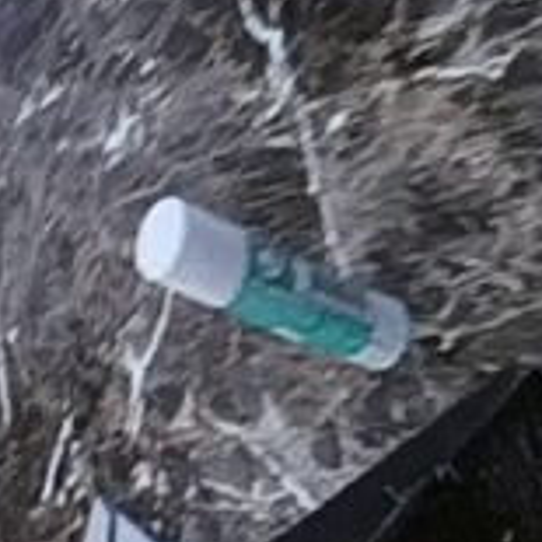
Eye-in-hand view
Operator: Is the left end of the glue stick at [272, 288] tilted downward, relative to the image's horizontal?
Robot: No
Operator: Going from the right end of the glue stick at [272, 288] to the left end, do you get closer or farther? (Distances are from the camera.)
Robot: Closer
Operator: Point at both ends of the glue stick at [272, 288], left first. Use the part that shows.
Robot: [140, 227] and [407, 343]
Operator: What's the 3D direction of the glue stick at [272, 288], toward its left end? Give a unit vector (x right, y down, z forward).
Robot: [-0.76, -0.30, -0.58]
